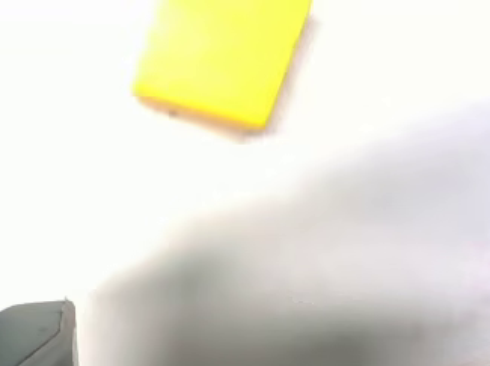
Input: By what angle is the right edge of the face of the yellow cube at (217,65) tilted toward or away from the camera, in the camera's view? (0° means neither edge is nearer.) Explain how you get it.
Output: Normal (right, down, forward): [0.11, 0.13, -0.99]
Result: Away from the camera by 4°
